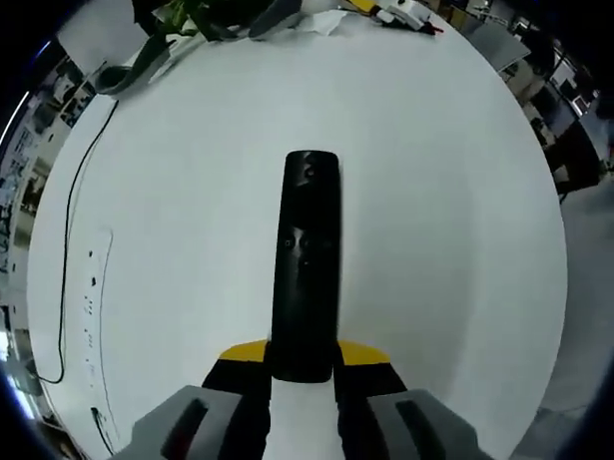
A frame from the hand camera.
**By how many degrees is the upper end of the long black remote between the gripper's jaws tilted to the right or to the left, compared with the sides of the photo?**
3 degrees right

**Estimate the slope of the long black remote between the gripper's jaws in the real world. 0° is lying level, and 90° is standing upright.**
2 degrees

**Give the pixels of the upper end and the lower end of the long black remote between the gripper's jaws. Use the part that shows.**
(312, 150) and (300, 382)

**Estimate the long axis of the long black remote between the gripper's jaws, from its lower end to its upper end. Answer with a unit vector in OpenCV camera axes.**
[0.05, -0.97, 0.24]

